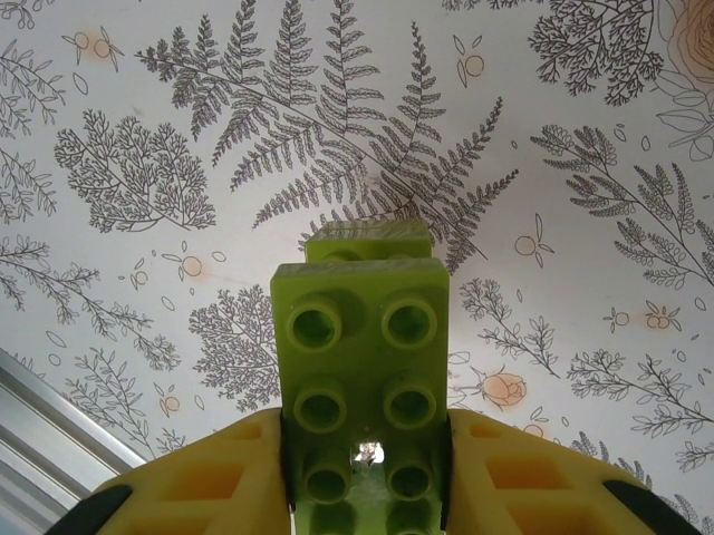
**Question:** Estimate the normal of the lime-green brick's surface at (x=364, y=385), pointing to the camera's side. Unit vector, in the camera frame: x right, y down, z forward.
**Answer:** x=0.01, y=0.21, z=-0.98

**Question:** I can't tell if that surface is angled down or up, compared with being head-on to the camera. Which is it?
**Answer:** down

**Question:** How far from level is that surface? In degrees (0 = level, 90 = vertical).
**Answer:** 7 deg

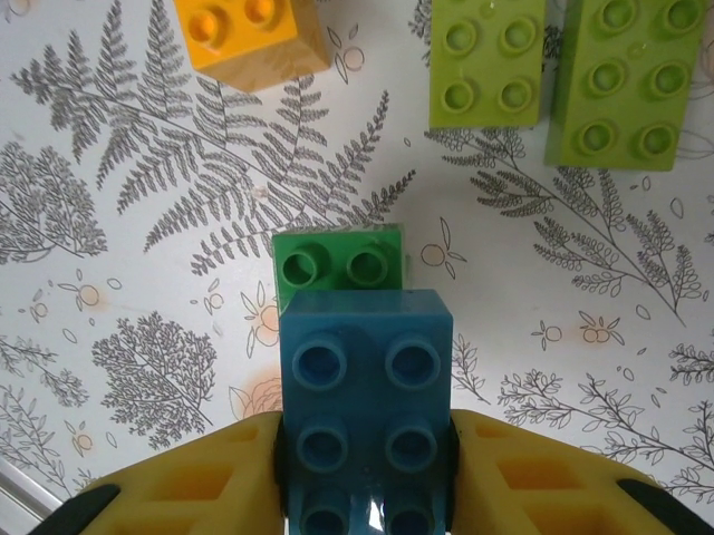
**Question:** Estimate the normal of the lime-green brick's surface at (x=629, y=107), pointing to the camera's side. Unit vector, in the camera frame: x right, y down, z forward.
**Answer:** x=-0.18, y=0.21, z=-0.96

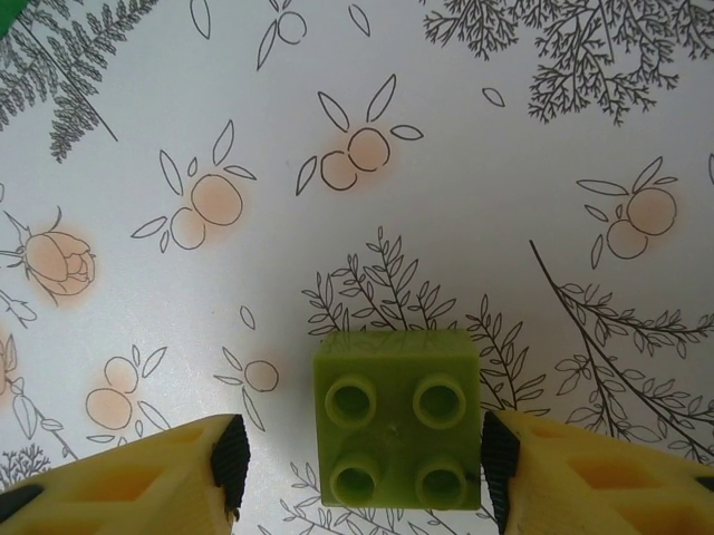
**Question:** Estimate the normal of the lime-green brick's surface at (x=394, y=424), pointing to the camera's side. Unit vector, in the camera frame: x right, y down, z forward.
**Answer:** x=-0.12, y=0.09, z=-0.99

